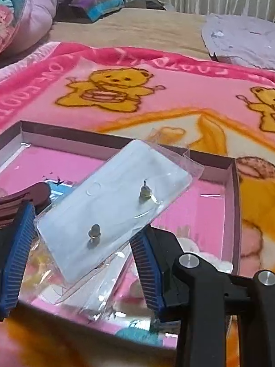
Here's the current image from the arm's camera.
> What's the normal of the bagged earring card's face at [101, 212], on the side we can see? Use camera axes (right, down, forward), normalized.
(-0.20, -0.51, -0.84)
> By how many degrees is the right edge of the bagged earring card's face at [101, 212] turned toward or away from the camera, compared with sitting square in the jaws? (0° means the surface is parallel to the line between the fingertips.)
Toward by 22°.
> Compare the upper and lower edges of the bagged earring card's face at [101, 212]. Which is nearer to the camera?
Lower.
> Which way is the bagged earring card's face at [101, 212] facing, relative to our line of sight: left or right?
Left.
